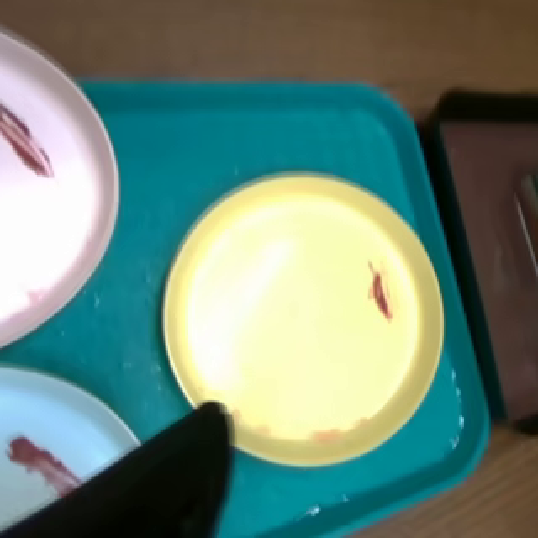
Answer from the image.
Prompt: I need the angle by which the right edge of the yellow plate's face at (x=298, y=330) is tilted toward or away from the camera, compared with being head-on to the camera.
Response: away from the camera by 16°

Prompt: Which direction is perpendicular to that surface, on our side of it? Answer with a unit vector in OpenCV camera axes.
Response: (0.23, -0.20, -0.95)

